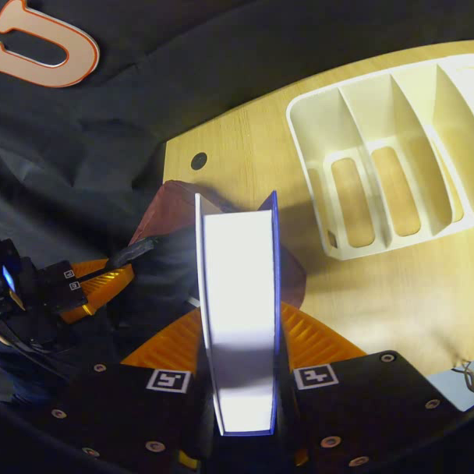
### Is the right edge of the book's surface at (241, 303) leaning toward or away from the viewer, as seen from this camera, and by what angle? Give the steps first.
Normal (right, down, forward): (-0.08, 0.04, -1.00)
Result: 4 degrees toward

